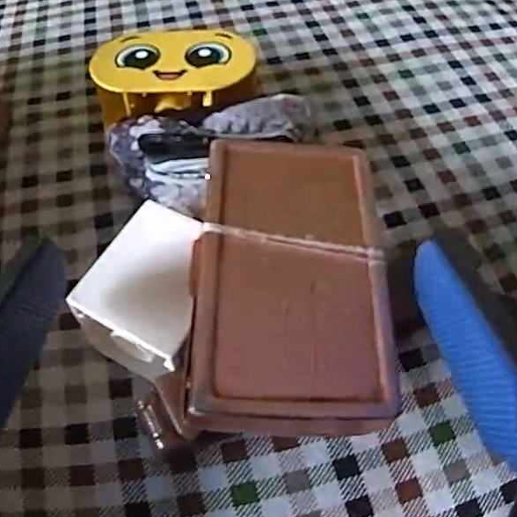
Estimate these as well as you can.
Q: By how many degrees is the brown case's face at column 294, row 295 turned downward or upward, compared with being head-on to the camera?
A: Up by 27°
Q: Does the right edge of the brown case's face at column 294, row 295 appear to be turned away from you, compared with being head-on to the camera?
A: Yep
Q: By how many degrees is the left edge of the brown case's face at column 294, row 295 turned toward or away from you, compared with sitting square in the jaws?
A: Toward by 4°
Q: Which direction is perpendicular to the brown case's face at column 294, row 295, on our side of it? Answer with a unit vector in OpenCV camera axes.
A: x=0.11, y=-0.51, z=-0.85
